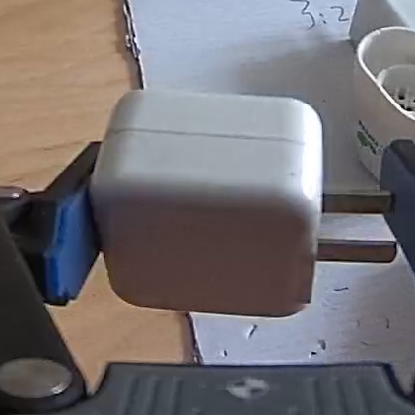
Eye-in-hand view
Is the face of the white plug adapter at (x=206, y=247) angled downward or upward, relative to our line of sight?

downward

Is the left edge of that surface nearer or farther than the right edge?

farther

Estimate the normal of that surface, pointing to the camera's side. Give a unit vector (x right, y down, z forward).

(-0.11, 0.71, -0.69)

